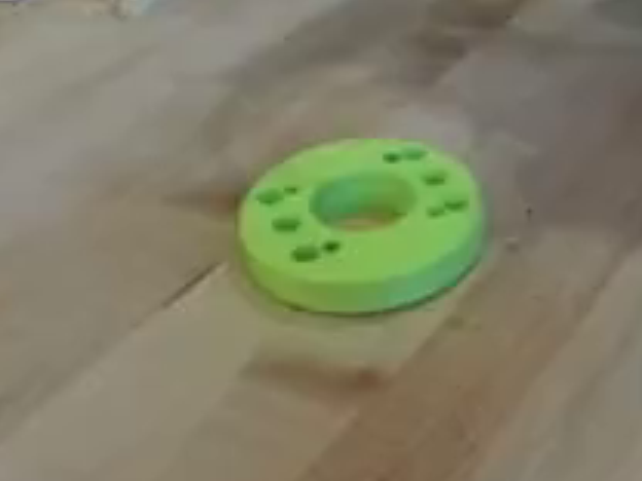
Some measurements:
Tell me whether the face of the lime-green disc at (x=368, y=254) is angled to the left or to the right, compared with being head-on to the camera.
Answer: To the left.
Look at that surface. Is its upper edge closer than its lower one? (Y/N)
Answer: N
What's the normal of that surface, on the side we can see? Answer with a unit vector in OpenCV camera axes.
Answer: (-0.13, -0.77, -0.63)
